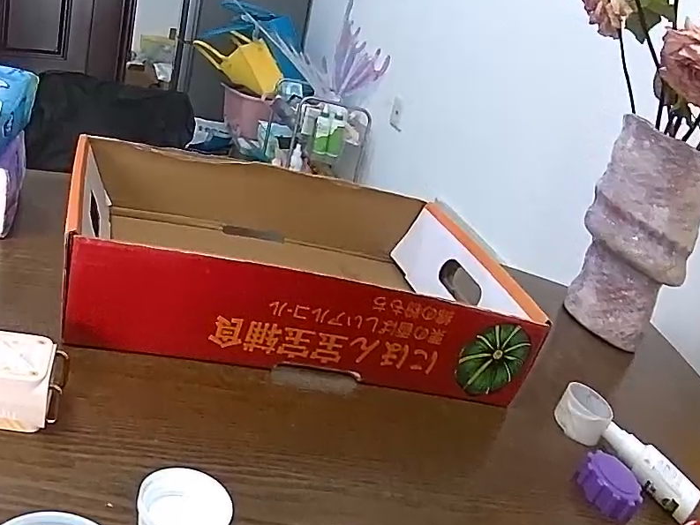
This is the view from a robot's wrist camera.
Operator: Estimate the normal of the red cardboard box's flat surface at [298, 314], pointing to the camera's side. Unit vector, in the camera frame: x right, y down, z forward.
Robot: [0.29, 0.47, -0.83]
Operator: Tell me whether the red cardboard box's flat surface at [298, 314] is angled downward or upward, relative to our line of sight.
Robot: down
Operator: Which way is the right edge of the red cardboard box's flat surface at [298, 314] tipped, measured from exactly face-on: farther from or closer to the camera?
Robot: farther
